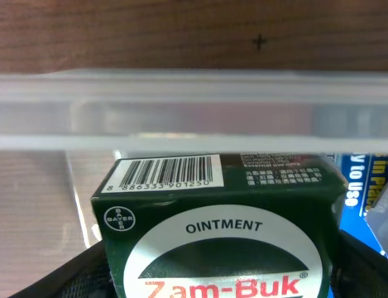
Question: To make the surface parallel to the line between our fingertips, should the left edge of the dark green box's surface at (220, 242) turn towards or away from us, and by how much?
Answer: turn it away from us by 4°

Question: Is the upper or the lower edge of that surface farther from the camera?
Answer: the lower edge

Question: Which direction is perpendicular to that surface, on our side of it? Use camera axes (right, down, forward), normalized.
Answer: (-0.03, 0.29, -0.96)

